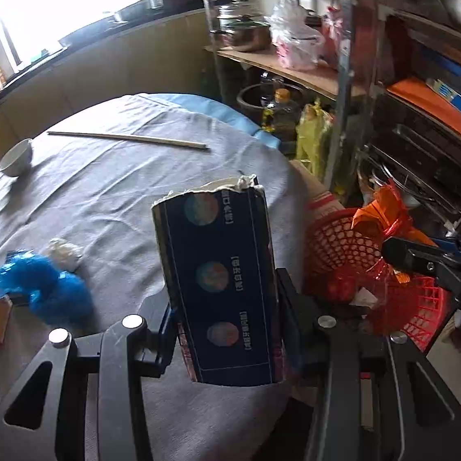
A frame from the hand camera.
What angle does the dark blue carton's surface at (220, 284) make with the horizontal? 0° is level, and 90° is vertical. 42 deg
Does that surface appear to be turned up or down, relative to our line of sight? down
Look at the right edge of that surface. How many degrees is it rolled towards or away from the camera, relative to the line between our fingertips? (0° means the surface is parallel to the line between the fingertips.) 3 deg towards
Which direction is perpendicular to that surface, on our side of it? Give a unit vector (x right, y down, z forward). x=-0.02, y=0.13, z=-0.99
